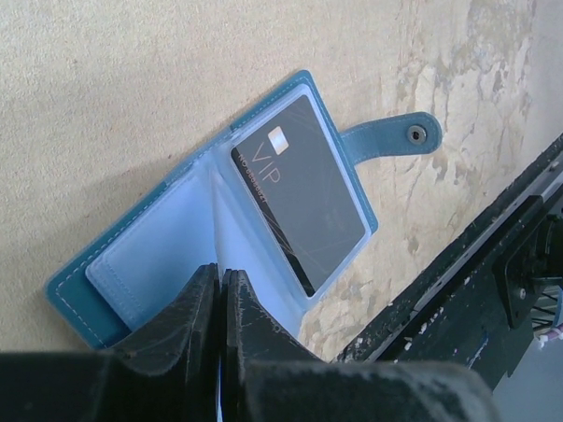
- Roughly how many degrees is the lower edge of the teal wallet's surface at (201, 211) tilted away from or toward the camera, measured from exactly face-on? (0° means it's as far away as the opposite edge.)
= 1° away
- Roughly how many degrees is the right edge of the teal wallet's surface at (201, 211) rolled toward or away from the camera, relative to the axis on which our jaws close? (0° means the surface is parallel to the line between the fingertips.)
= 37° away
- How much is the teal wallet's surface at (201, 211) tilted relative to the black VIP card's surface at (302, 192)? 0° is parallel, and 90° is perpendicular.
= 2°
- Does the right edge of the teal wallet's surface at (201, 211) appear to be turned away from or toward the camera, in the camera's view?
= away
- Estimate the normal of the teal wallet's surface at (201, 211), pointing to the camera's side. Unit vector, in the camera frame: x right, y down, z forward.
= (0.68, 0.02, -0.74)
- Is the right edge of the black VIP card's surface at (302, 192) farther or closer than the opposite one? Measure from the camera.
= farther
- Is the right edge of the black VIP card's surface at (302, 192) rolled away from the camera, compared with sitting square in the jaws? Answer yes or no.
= yes
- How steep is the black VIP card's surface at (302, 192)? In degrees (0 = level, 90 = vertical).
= 1°
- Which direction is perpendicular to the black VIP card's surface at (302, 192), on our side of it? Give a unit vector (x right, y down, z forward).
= (0.65, 0.02, -0.76)
